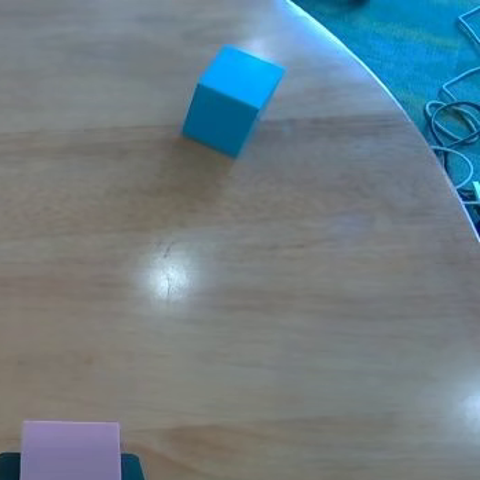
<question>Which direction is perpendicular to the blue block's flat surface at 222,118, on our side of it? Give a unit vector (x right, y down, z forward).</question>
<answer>[-0.35, 0.69, -0.64]</answer>
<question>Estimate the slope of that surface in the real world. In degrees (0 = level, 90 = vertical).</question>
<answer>90 deg</answer>
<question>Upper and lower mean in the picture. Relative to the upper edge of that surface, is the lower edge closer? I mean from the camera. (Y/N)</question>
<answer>N</answer>
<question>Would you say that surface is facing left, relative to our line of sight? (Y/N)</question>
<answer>Y</answer>
